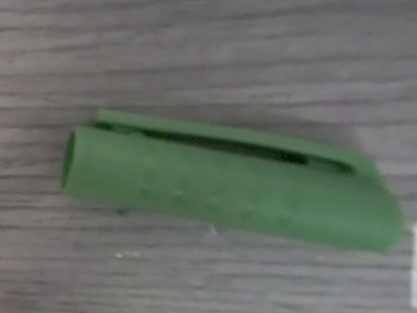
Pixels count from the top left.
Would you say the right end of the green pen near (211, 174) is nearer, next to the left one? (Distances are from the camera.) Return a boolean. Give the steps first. Ends: right (409, 210); left (66, 147)
Axis, left to right (right, down, forward): (0.90, 0.19, 0.39)
Result: false
